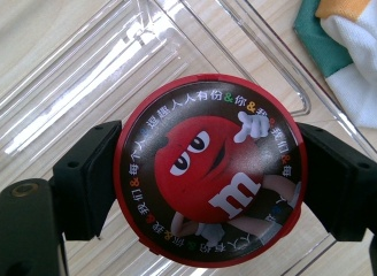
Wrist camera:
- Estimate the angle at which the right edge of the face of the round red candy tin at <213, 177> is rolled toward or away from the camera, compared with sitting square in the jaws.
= toward the camera by 1 deg
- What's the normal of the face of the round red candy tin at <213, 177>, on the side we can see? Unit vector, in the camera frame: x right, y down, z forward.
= (-0.02, 0.00, -1.00)
